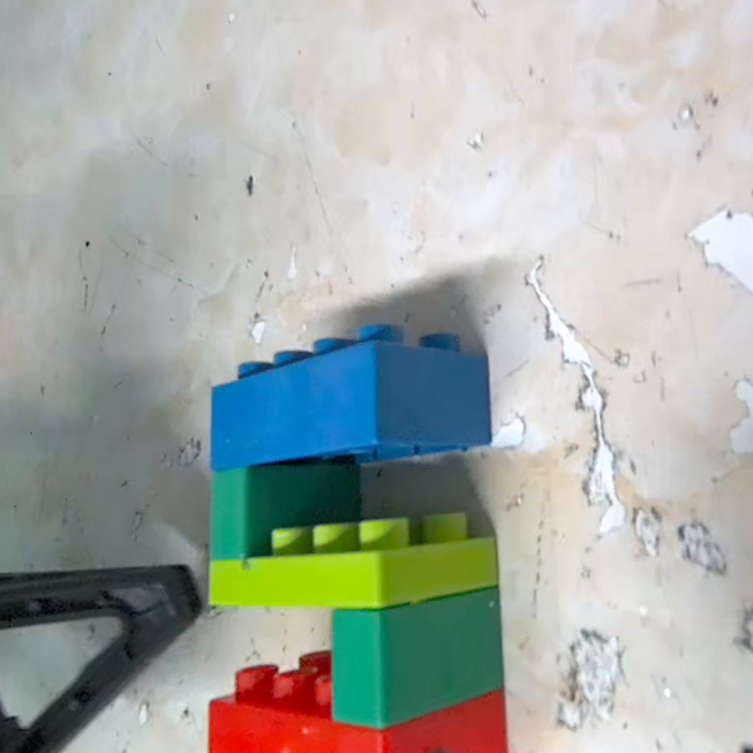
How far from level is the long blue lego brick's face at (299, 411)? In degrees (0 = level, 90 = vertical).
2 deg.
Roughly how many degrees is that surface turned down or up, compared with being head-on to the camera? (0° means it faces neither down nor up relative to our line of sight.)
4 deg up.
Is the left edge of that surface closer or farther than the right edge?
Farther.
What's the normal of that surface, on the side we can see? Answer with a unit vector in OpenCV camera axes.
(-0.77, -0.07, -0.63)
